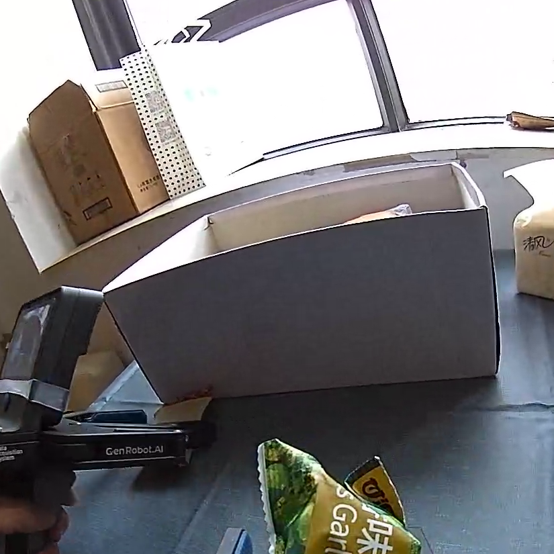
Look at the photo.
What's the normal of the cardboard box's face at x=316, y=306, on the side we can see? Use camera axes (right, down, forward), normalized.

(-0.28, 0.40, -0.87)

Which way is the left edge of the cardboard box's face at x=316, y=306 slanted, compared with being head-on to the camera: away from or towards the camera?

Away.

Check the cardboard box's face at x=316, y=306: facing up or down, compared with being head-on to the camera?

Down.

